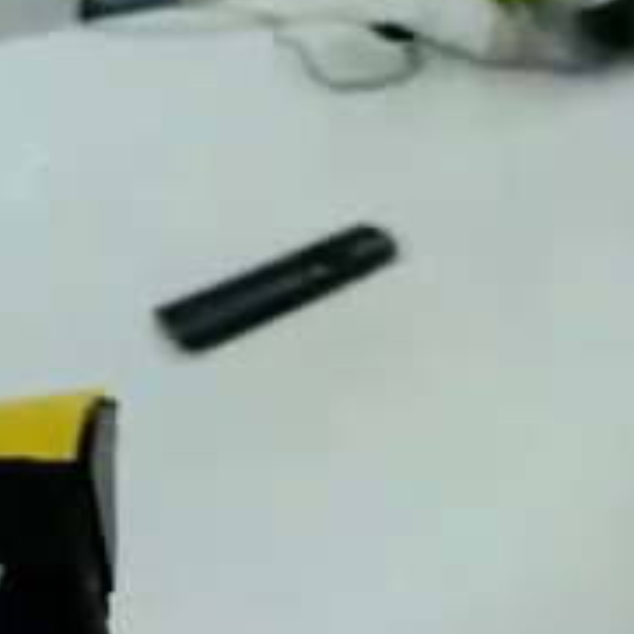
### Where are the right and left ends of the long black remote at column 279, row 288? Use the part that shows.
column 390, row 235 and column 167, row 338

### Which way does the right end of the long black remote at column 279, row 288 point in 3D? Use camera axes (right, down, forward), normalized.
x=0.77, y=-0.41, z=0.48

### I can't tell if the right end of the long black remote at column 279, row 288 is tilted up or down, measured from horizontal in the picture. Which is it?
Up

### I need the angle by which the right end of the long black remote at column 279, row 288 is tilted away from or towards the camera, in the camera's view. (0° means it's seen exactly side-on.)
Away from the camera by 28 deg

